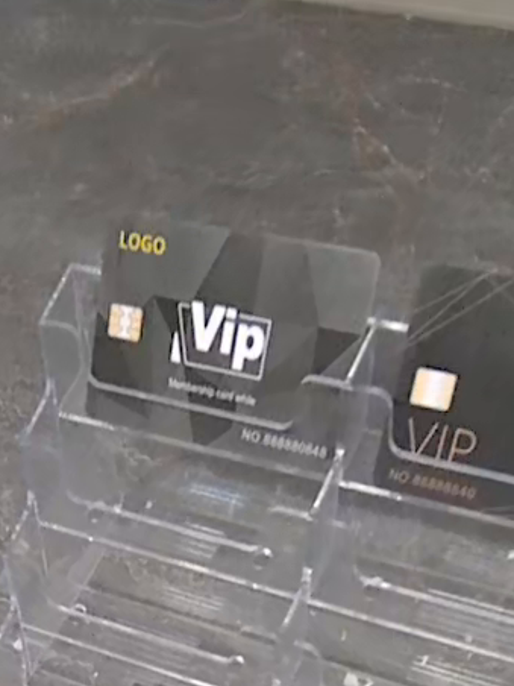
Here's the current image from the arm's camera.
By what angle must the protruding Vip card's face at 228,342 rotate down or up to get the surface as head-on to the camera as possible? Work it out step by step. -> Normal (right, down, forward): (-0.34, -0.01, -0.94)
Result: Turn it down by 1 degree
